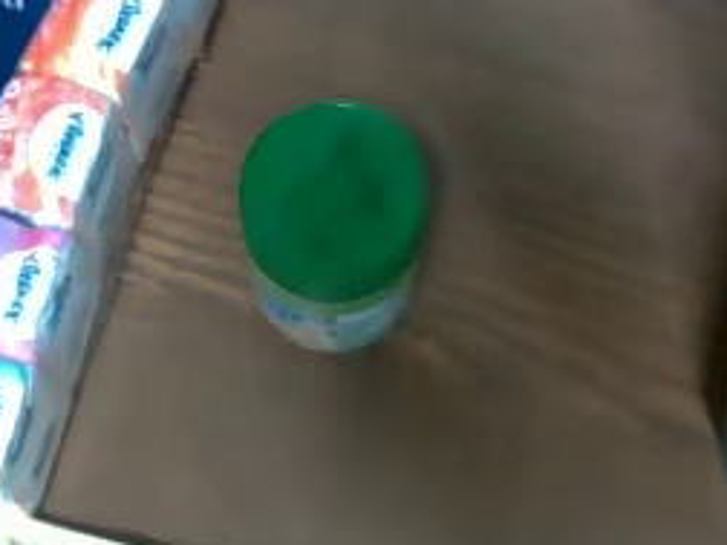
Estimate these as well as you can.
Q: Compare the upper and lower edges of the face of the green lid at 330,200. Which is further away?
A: upper
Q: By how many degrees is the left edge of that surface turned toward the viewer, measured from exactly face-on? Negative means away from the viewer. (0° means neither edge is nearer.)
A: -2
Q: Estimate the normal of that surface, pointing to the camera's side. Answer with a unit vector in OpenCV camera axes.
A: [0.00, -0.33, -0.94]
